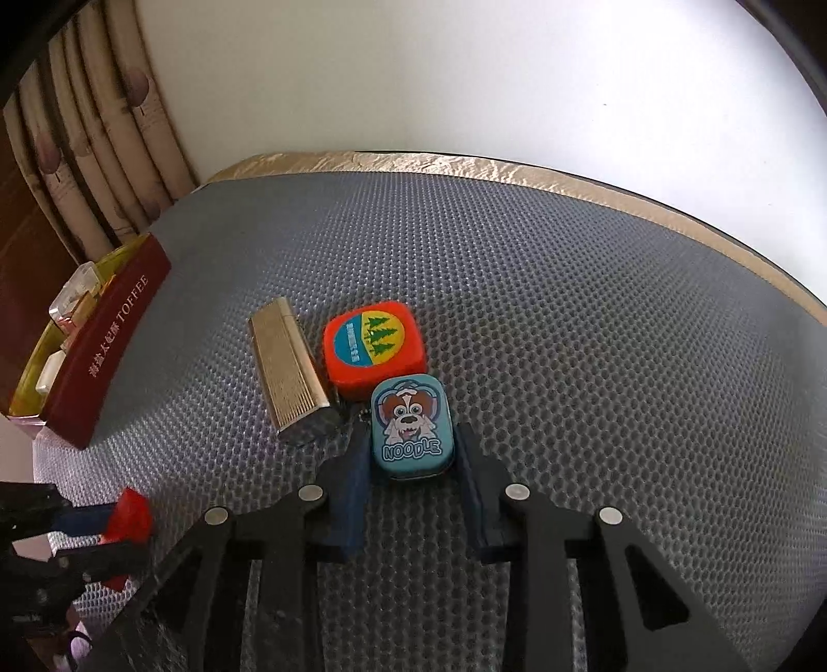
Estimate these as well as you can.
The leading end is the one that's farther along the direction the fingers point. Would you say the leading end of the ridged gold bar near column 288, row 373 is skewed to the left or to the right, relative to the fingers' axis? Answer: Left
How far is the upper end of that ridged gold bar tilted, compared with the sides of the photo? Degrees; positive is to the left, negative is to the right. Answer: 19
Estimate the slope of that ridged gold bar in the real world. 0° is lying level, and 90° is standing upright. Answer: 5 degrees
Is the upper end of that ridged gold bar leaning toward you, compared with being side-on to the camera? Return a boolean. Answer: False
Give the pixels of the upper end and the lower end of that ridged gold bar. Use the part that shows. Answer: column 266, row 301 and column 314, row 444
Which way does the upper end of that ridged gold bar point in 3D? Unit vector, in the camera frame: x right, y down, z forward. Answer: [-0.48, -0.69, 0.55]
